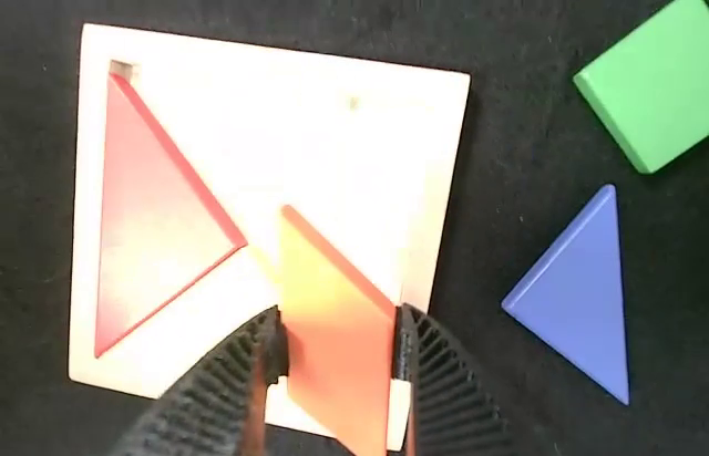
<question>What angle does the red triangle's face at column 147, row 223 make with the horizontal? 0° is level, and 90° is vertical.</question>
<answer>1 deg</answer>
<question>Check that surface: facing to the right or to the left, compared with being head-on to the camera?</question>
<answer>to the left</answer>
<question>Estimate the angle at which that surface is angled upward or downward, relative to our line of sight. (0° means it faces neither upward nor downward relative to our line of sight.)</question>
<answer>downward by 7 deg</answer>
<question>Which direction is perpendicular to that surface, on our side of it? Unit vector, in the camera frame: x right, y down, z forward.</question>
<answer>(-0.14, 0.10, -0.99)</answer>
